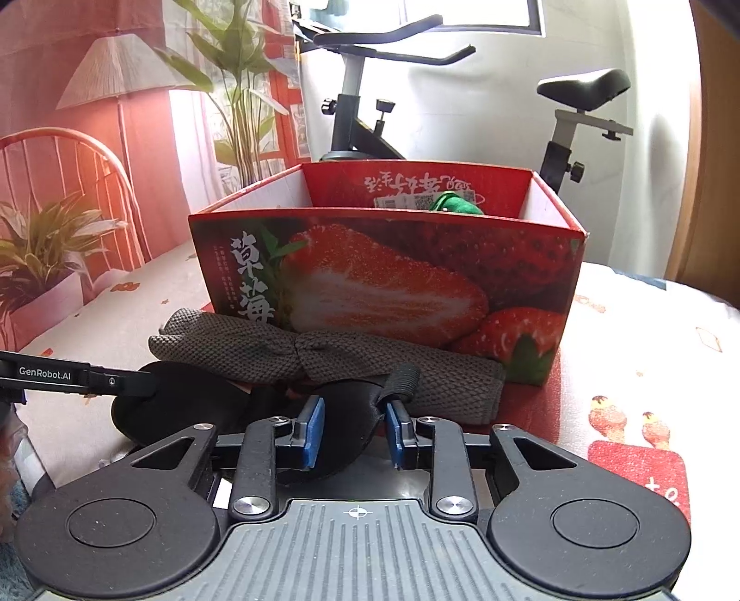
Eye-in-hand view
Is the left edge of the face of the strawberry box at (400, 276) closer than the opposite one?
Nope
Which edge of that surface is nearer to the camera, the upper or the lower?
The upper edge
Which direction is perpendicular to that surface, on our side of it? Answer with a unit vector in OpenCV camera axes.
x=-0.29, y=0.50, z=-0.81
